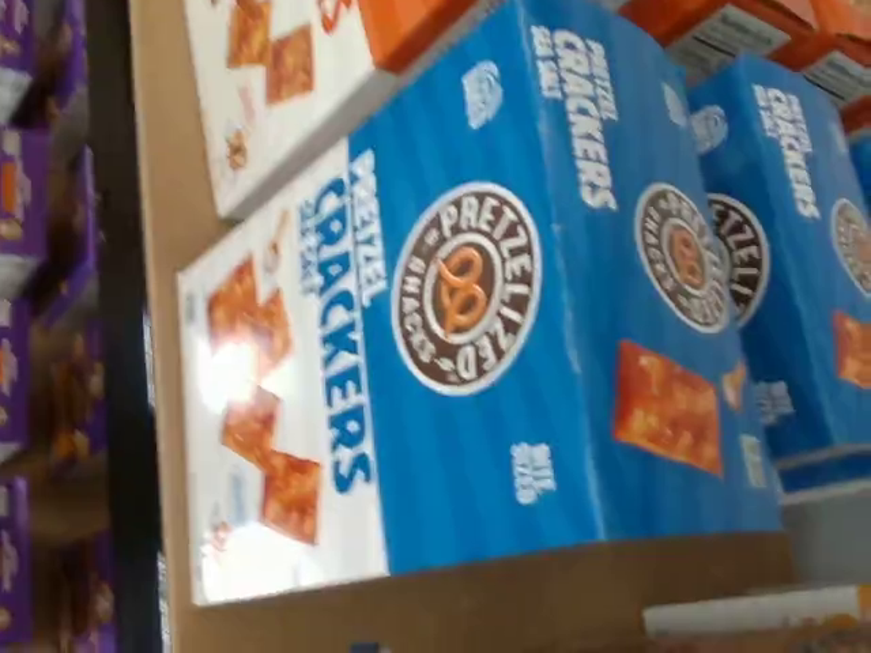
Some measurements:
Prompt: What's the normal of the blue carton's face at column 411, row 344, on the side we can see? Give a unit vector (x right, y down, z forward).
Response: [-0.76, -0.13, -0.64]

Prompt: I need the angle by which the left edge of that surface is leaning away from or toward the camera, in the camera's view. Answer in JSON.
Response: {"direction": "away", "degrees": 52}

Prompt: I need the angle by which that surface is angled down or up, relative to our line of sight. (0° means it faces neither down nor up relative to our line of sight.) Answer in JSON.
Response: {"direction": "up", "degrees": 11}

